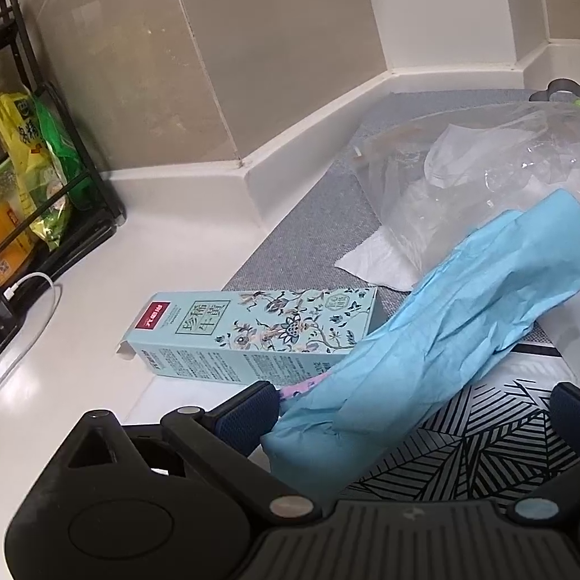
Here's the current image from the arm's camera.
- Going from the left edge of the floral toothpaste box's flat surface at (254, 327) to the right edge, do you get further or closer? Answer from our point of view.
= closer
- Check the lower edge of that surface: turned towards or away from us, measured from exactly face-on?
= towards us
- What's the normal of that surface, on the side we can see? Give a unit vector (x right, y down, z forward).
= [-0.32, -0.76, -0.57]
